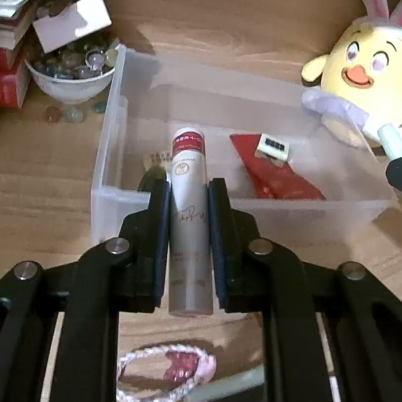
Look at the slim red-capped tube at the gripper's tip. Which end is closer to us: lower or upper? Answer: Lower
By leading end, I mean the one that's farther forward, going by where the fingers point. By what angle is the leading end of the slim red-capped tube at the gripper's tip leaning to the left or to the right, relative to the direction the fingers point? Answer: 0 degrees
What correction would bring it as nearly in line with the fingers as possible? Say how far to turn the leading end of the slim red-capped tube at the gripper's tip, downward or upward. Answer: Turn it down by 22 degrees
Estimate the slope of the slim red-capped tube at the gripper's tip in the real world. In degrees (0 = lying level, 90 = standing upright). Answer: 3 degrees
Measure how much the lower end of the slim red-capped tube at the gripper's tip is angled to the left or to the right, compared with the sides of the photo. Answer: Right by 1 degree
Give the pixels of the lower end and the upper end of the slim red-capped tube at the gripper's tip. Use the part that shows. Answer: (191, 316) and (189, 127)
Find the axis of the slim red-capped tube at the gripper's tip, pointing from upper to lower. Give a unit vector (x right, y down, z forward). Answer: [0.04, 0.81, -0.59]
